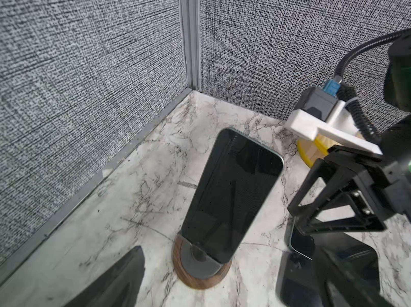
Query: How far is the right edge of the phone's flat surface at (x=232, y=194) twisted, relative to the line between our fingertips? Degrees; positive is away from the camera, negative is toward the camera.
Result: -20
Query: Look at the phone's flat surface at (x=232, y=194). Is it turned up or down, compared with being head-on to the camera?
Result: Down
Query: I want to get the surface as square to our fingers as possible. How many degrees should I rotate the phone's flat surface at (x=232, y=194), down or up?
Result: Turn it 8° down
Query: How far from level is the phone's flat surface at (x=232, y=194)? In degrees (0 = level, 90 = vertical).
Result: 62°
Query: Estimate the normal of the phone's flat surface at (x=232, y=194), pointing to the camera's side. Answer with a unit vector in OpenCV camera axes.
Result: [-0.44, 0.28, -0.85]
